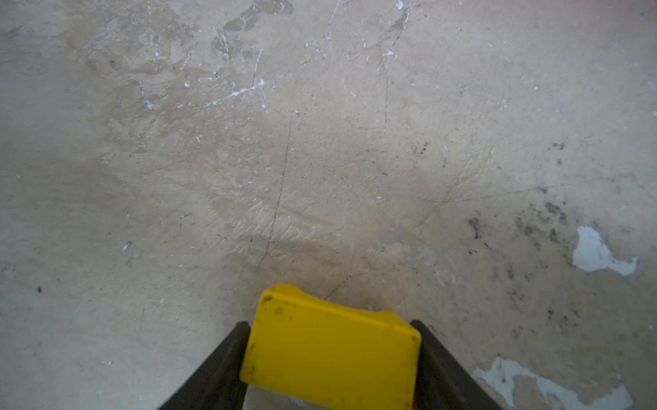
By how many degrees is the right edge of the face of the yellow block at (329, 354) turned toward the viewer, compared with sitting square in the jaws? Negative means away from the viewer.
2
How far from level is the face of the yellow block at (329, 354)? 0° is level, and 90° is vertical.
1°.
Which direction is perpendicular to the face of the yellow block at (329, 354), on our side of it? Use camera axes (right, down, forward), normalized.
[-0.02, -0.20, -0.98]
